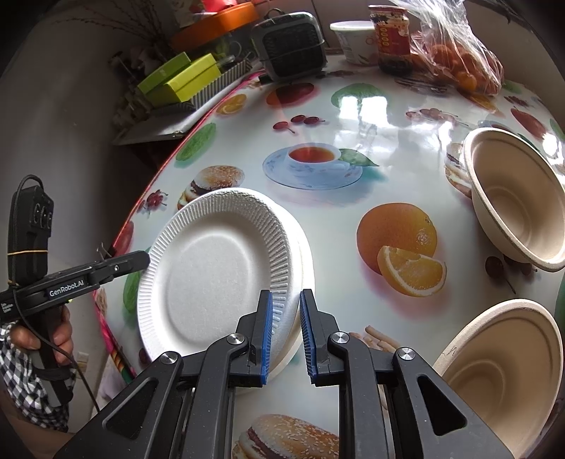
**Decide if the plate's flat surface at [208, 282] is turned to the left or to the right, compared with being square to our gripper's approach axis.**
Left

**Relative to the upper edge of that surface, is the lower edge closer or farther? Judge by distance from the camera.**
Closer

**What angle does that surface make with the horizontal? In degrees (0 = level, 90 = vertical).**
3 degrees

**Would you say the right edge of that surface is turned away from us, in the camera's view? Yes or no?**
No

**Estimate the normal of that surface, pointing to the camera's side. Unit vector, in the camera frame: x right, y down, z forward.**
[-0.35, -0.43, -0.83]

